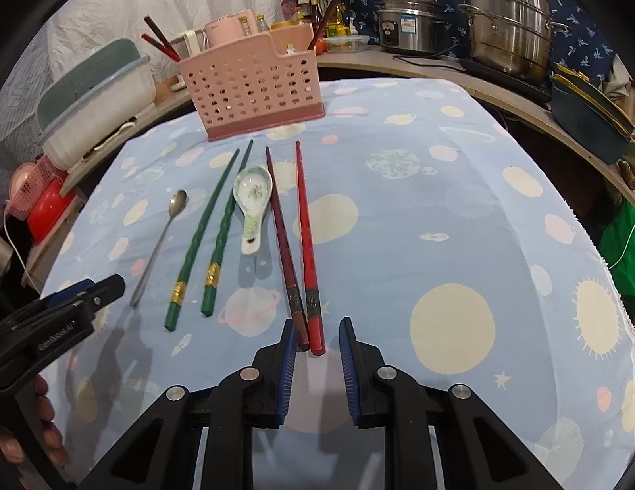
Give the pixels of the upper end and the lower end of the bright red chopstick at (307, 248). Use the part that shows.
(297, 141) and (318, 355)
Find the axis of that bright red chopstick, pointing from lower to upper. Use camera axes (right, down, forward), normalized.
x=-0.10, y=-0.75, z=0.65
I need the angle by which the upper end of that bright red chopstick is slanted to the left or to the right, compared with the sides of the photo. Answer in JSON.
{"direction": "left", "degrees": 5}
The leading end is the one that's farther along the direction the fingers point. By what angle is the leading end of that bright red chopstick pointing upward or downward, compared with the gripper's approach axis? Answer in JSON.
{"direction": "up", "degrees": 39}
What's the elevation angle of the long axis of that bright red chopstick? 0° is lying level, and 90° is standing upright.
1°
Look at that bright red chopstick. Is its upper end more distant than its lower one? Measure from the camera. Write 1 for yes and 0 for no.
1
